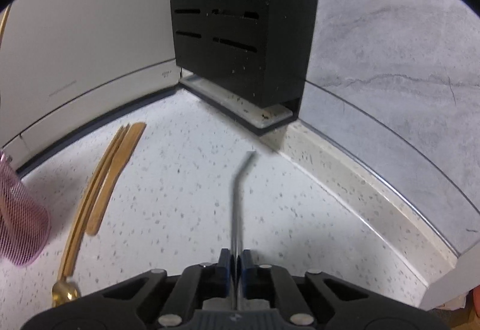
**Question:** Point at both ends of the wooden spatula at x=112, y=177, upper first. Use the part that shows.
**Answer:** x=140, y=121 and x=89, y=235

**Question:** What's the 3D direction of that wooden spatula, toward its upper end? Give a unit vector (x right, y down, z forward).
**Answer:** (0.00, -0.69, 0.72)

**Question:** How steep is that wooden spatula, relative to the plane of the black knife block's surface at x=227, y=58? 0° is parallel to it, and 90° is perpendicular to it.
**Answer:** 39 degrees.

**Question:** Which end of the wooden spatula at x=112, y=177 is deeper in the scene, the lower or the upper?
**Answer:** The upper end.

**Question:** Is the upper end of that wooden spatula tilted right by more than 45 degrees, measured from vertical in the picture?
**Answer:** No.

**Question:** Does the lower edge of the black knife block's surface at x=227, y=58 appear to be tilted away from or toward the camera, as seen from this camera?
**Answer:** Away from the camera.

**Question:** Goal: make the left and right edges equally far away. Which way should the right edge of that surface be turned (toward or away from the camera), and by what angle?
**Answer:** Turn it 55 degrees away from the camera.

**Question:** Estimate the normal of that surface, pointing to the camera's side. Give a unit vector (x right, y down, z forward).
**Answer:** (-0.78, 0.43, -0.46)

